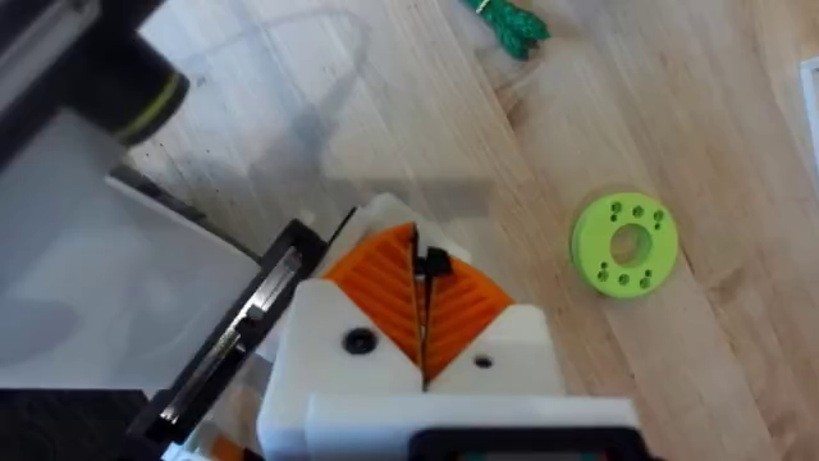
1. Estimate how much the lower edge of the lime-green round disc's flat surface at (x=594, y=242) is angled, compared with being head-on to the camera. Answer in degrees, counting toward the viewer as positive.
-6
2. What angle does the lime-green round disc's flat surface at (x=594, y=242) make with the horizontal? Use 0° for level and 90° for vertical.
1 degree
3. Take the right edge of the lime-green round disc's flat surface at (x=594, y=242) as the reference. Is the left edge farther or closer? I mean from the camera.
closer
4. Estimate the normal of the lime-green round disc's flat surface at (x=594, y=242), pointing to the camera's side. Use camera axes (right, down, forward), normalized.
x=0.11, y=0.08, z=-0.99
